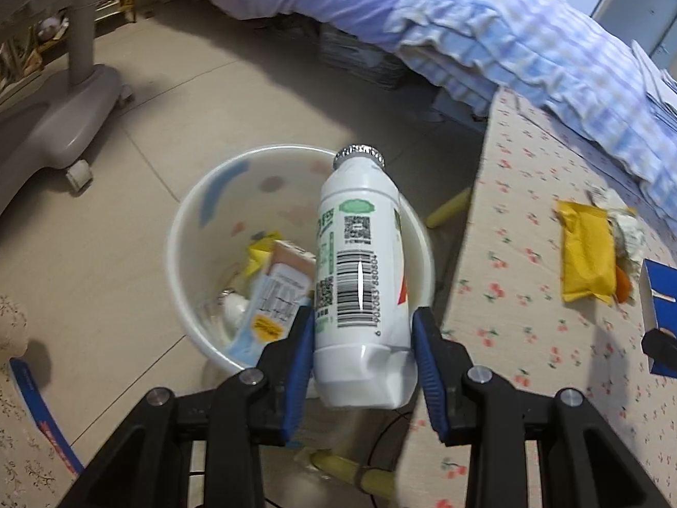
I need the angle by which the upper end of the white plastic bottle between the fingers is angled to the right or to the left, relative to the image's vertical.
Left by 1°.

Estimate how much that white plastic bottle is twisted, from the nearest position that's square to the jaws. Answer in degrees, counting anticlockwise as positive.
1

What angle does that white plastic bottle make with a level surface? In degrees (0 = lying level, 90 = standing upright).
3°.

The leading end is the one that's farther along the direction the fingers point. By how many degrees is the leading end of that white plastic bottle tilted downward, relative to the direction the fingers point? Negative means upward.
-46

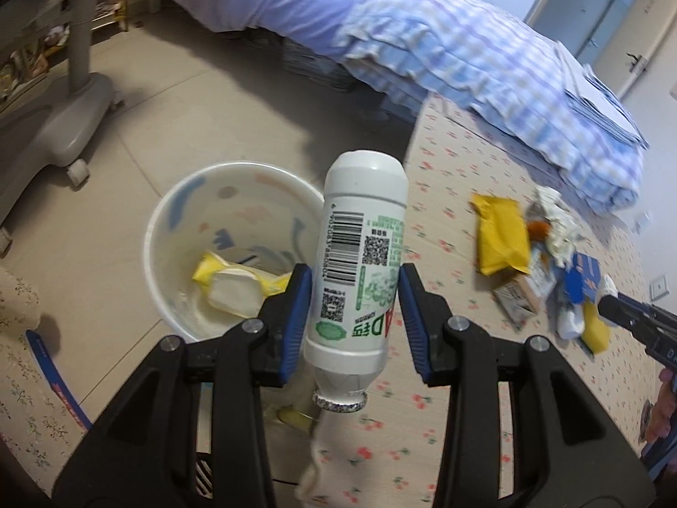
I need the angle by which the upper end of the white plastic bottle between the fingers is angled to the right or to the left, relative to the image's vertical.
Right by 9°.

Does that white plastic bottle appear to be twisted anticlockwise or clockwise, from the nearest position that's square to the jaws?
Clockwise.

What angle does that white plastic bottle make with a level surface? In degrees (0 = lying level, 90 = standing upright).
26°.

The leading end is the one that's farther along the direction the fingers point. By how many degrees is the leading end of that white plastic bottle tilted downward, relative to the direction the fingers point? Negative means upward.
-63

